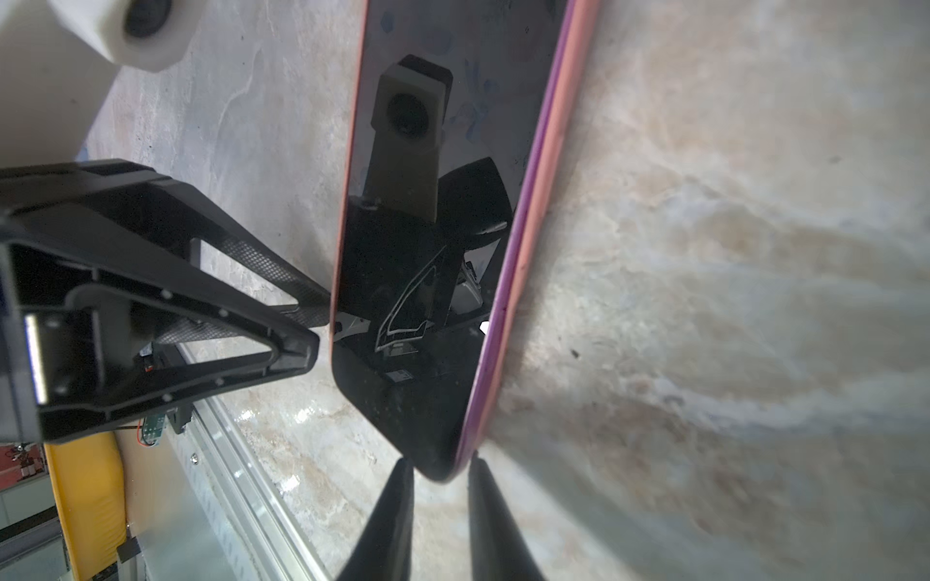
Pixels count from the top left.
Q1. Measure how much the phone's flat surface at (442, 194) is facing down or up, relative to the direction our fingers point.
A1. 18 degrees up

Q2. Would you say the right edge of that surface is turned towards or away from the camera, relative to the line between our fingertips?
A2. towards

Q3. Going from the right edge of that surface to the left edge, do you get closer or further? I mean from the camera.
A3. further

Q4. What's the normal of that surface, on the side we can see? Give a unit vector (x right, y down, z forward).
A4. x=-0.50, y=0.12, z=-0.86

